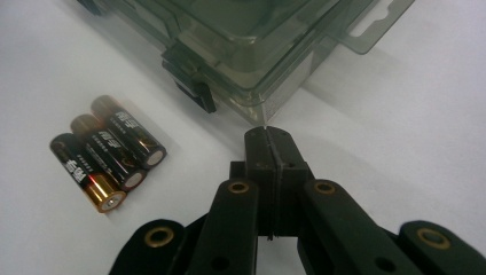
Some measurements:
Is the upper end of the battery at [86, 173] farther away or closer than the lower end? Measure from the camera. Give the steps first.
Ends: upper [55, 137]; lower [115, 207]
Axis, lower to upper (right, down, forward): x=-0.75, y=-0.59, z=0.30
Result: Farther away.
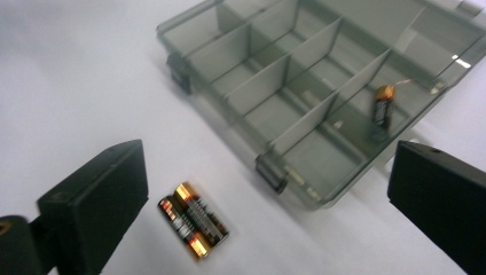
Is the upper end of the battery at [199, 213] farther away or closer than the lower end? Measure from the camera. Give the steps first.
Ends: upper [178, 186]; lower [221, 240]
Axis, lower to upper (right, down, forward): x=-0.67, y=-0.66, z=0.34
Result: Farther away.
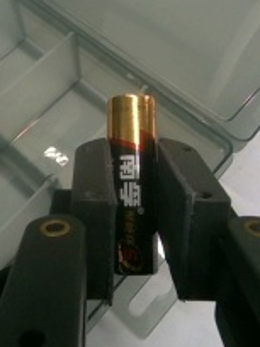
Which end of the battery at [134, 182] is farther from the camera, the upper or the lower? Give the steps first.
Ends: upper [132, 94]; lower [137, 274]
Axis, lower to upper (right, down, forward): x=-0.03, y=-0.98, z=0.17
Result: Upper.
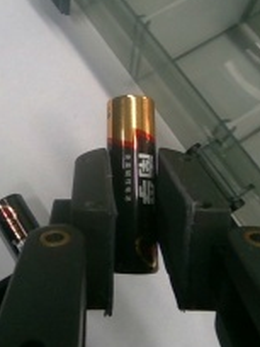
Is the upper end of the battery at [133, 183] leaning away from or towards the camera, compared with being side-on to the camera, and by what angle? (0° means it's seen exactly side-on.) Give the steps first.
Ends: upper [128, 95]; lower [139, 273]
Axis, lower to upper (right, down, forward): x=-0.06, y=-1.00, z=0.06
Result: Away by 2°.
